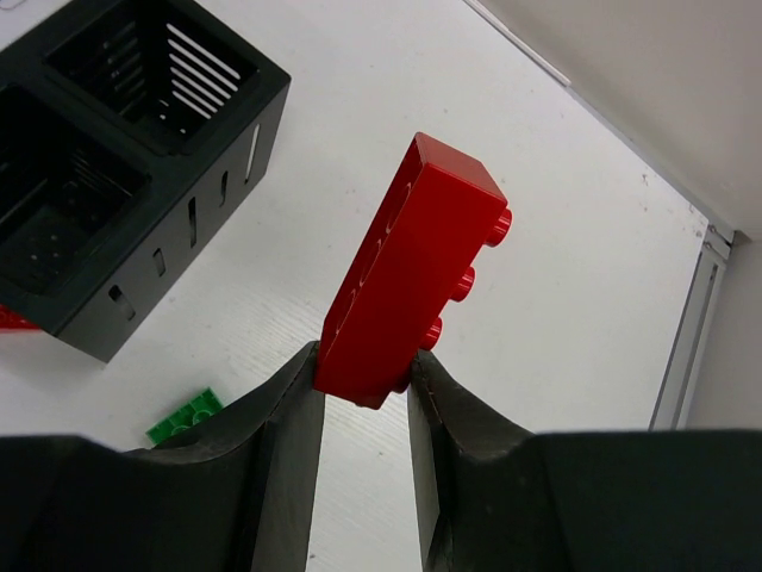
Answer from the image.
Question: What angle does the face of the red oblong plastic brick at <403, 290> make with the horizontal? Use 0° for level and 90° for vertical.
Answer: 47 degrees

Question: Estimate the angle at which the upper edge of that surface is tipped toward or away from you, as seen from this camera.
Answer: 28 degrees toward me

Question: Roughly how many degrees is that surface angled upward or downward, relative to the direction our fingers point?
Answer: 22 degrees upward

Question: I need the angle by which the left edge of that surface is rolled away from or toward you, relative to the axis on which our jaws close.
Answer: 0 degrees

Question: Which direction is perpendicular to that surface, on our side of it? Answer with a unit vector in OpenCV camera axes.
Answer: (-0.01, 0.47, -0.88)

